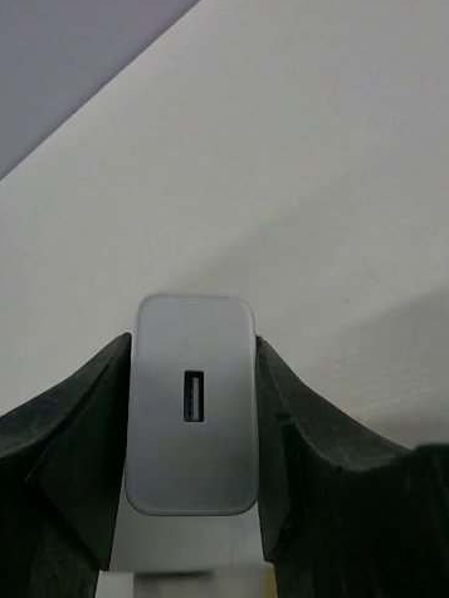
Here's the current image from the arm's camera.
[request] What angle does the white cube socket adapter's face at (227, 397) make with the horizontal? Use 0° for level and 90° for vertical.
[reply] 44 degrees
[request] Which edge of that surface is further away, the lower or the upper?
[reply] upper
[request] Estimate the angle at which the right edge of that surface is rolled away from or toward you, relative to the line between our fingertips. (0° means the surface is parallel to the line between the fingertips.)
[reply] away by 5 degrees
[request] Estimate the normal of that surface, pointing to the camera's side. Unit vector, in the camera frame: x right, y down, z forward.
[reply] x=0.11, y=-0.41, z=-0.90
